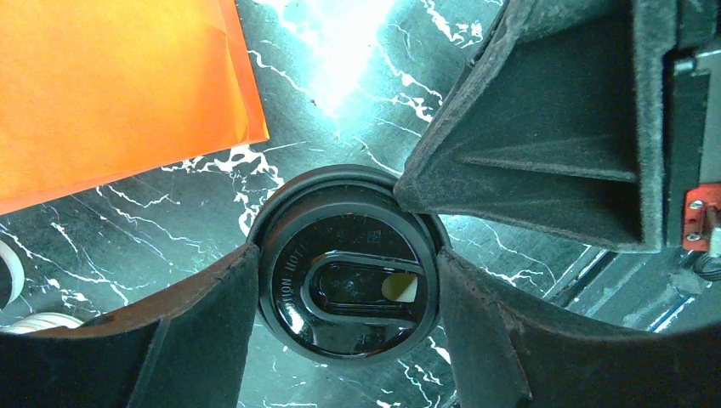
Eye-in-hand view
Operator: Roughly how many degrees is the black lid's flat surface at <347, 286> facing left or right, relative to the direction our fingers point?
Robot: 1 degree right
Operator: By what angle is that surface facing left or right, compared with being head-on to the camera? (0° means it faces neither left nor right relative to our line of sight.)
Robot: 0 degrees
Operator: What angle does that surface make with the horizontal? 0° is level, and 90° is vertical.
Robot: 2 degrees
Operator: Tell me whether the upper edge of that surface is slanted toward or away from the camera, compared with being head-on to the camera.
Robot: toward
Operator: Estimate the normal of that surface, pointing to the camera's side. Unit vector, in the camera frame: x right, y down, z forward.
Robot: [0.03, 0.23, -0.97]
